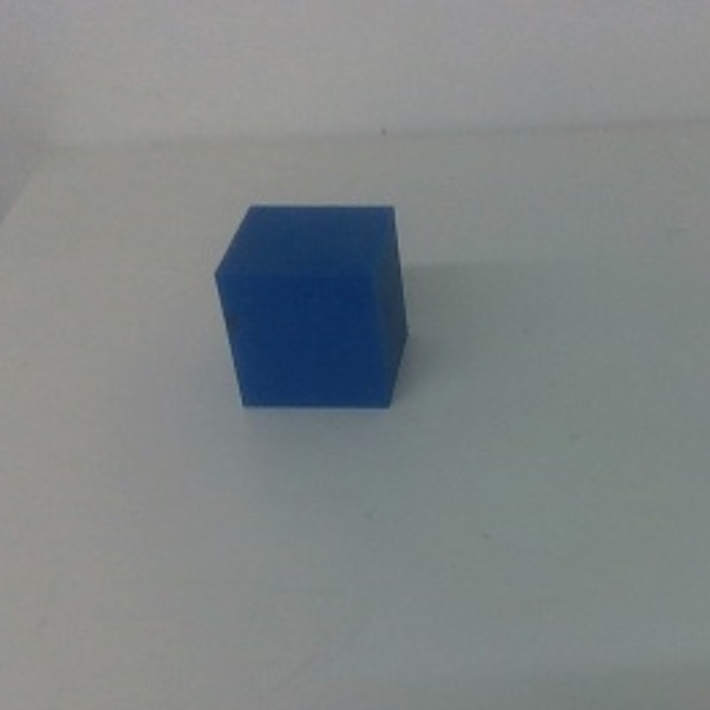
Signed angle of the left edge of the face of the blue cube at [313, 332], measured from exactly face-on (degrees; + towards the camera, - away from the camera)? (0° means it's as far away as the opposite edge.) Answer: -11
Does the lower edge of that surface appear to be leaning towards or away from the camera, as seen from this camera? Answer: away from the camera
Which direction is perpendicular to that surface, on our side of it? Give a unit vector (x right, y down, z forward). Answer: (-0.13, 0.61, -0.78)
